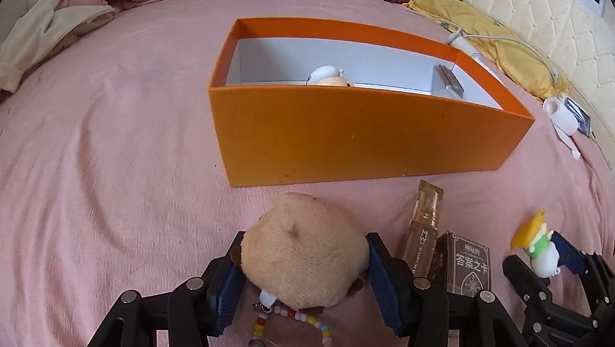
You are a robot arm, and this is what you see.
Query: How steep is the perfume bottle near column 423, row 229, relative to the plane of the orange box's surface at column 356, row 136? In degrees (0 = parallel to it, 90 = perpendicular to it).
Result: 55 degrees
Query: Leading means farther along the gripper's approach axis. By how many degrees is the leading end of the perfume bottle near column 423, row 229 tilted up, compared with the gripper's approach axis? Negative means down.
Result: 31
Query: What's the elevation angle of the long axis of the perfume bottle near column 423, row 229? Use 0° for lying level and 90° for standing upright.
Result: 4 degrees
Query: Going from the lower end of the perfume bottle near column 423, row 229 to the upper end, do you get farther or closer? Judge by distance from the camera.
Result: farther
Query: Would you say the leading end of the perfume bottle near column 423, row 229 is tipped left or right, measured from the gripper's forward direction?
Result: right
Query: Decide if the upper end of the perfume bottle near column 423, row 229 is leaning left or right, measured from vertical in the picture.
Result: right
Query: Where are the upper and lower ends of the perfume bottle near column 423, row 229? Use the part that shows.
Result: column 430, row 180 and column 413, row 276
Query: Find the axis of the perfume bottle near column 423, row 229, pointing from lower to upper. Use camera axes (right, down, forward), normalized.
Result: [0.44, -0.63, 0.64]
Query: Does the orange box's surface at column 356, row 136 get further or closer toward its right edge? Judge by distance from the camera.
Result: further
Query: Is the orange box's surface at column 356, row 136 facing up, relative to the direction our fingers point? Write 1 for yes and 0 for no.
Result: 0
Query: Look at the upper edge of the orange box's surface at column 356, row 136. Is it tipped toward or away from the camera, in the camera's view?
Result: toward the camera
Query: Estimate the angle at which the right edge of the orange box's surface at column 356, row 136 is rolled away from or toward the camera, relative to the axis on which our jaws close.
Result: 8 degrees away from the camera
